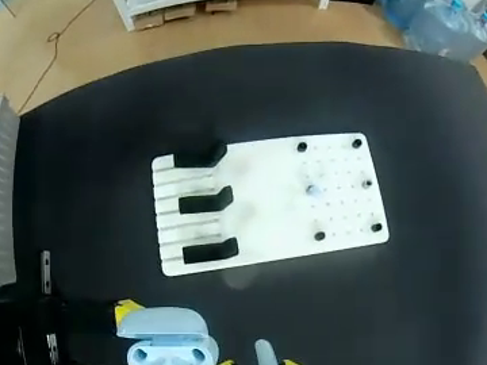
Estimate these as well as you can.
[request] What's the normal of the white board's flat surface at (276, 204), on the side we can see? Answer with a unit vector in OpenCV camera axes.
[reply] [0.00, -0.30, -0.95]
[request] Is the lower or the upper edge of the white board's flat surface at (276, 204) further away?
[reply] the upper edge
